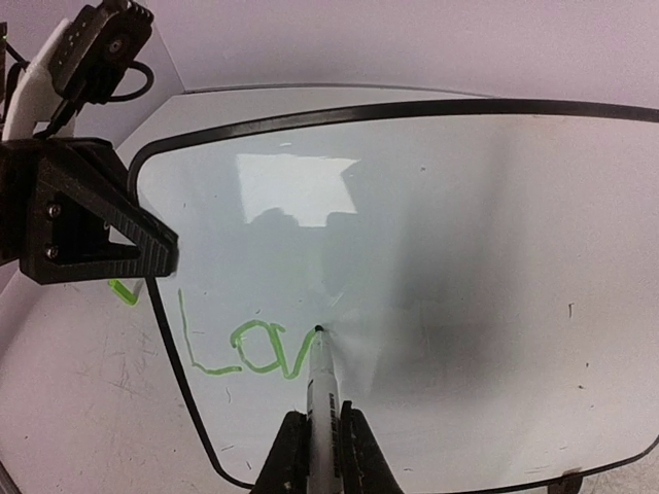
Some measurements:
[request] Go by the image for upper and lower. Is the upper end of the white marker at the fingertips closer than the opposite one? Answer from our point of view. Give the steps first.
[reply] Ends: upper (x=320, y=325); lower (x=326, y=493)
Axis, lower to upper (right, down, forward): [-0.04, -0.19, 0.98]
Result: no
